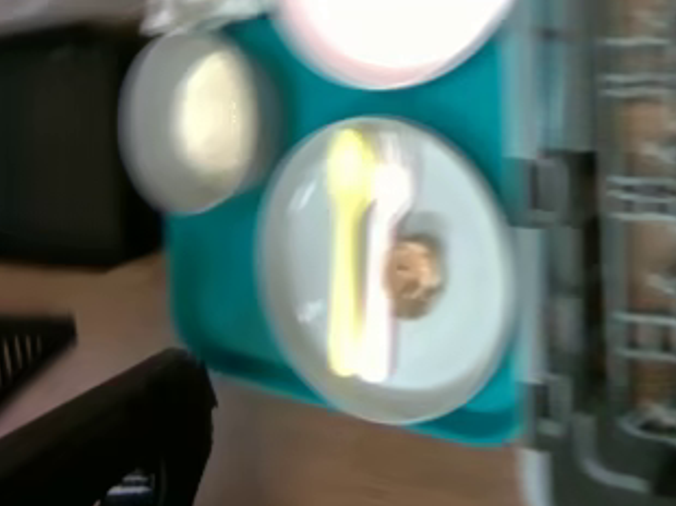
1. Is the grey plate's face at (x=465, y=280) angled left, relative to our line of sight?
Yes.
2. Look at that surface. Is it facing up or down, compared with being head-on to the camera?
Down.
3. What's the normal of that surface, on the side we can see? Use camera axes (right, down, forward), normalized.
x=-0.59, y=0.20, z=-0.78
